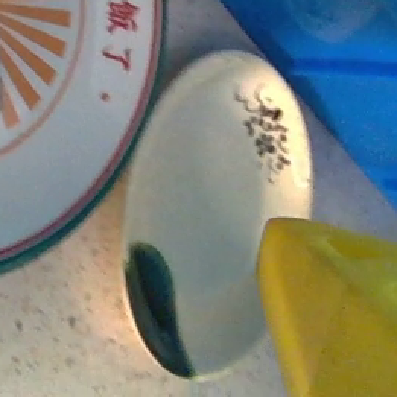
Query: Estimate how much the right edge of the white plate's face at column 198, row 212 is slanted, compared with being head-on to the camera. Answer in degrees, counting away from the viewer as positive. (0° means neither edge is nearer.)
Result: 56
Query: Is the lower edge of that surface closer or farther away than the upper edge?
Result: farther away
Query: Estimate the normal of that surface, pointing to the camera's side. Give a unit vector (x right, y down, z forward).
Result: x=0.81, y=0.19, z=-0.55
